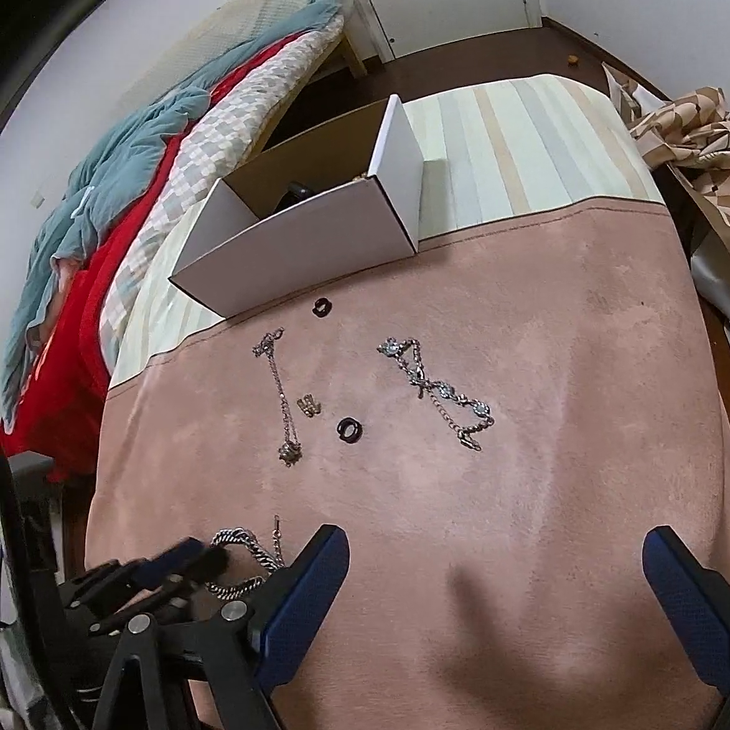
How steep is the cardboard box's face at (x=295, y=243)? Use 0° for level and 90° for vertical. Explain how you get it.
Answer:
Normal (right, down, forward): [-0.04, 0.89, -0.45]
Up: [-0.47, -0.41, -0.78]
Result: 90 degrees.
